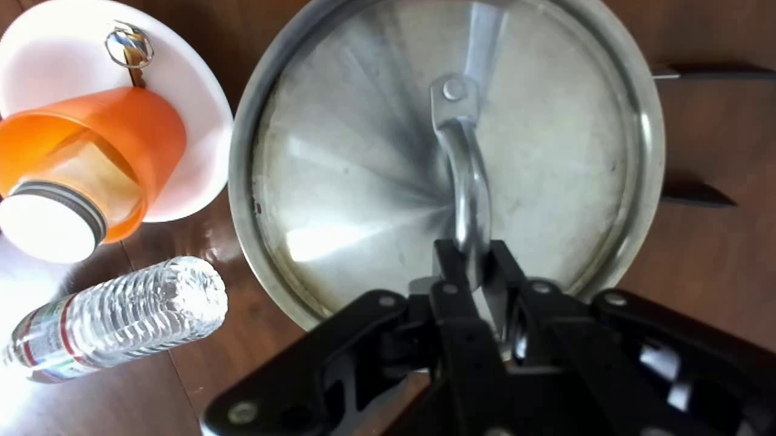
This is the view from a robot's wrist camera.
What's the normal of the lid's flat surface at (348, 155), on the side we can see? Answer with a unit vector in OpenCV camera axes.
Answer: (-0.10, 0.24, -0.97)
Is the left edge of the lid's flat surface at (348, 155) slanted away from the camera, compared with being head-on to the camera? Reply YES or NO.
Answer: YES
